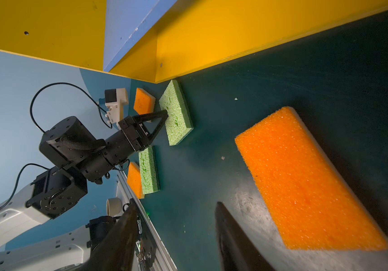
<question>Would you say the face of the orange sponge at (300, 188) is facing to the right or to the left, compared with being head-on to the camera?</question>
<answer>Left.</answer>
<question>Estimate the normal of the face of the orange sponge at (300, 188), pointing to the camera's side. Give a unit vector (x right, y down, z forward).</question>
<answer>[-0.75, 0.01, -0.67]</answer>
